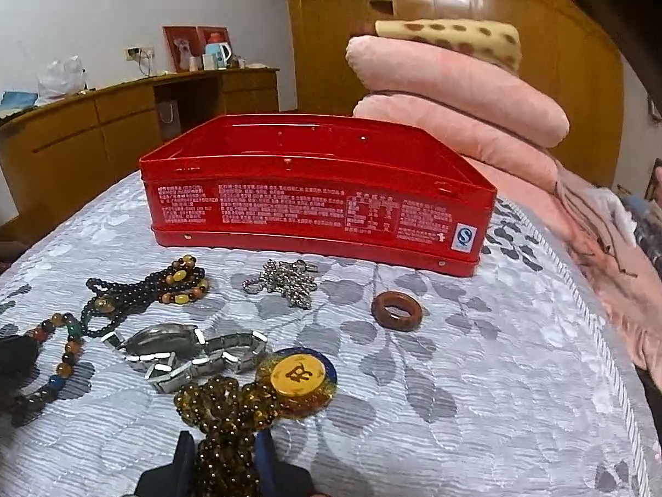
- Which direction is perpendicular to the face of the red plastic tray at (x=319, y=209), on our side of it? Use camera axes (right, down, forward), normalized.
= x=-0.02, y=0.49, z=-0.87
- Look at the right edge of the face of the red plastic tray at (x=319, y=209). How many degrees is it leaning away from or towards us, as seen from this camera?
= towards by 2 degrees
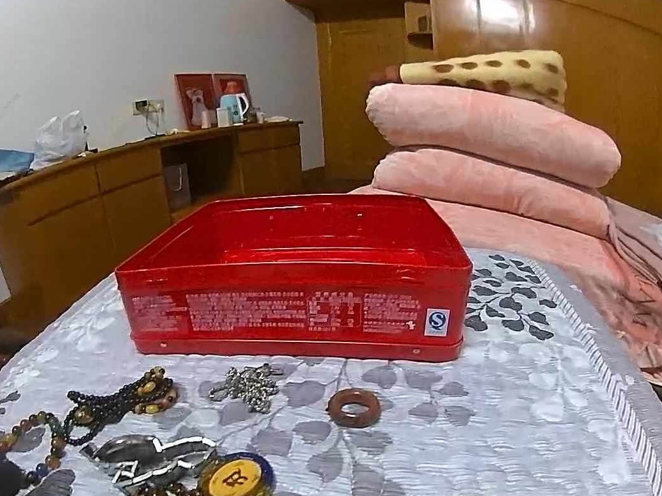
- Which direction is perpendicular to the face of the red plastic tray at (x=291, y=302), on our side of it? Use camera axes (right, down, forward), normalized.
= x=-0.07, y=0.31, z=-0.95
